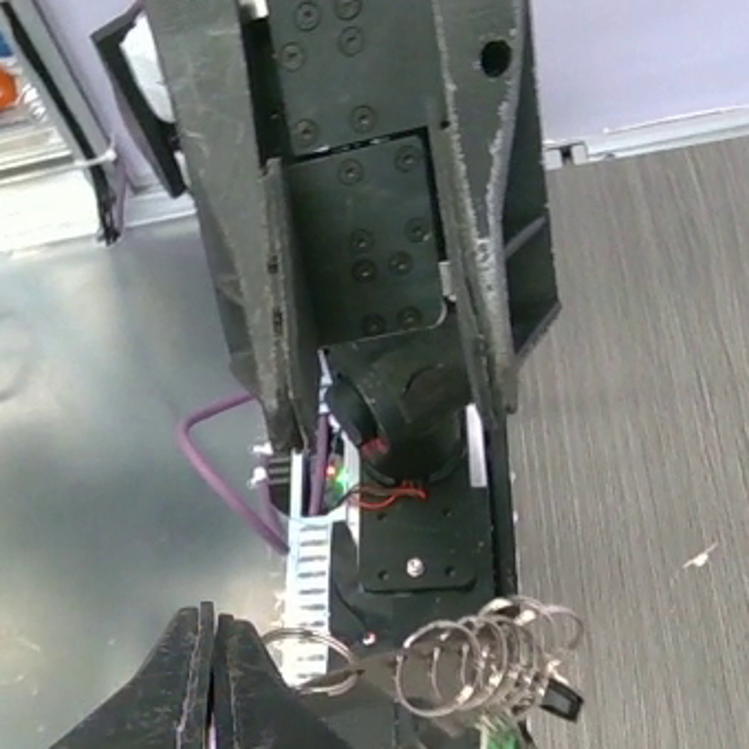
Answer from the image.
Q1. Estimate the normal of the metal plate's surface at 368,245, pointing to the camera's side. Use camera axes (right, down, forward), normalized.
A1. [0.00, 0.29, -0.96]

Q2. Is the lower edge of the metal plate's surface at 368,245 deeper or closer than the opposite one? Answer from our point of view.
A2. deeper

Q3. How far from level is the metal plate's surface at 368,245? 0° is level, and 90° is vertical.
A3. 53 deg

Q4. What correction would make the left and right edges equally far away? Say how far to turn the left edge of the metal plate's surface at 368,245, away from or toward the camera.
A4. 0 deg

